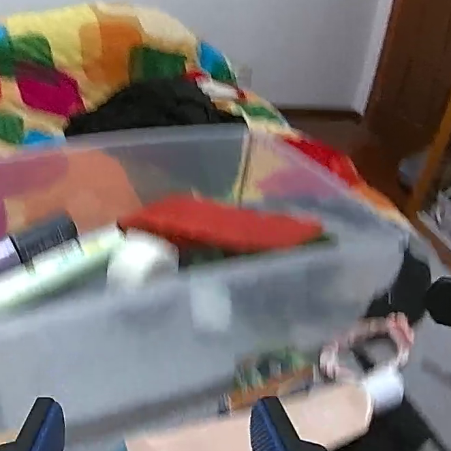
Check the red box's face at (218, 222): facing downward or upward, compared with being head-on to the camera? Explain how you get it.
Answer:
Normal (right, down, forward): x=-0.05, y=-0.93, z=-0.38
Result: up
